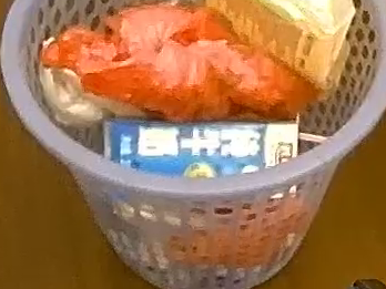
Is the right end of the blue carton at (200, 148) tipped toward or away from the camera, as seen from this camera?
Away
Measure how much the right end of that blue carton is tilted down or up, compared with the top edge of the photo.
0 degrees
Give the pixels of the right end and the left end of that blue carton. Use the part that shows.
(298, 147) and (102, 149)
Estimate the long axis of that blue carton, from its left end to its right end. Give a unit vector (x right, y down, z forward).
x=0.97, y=0.00, z=0.24
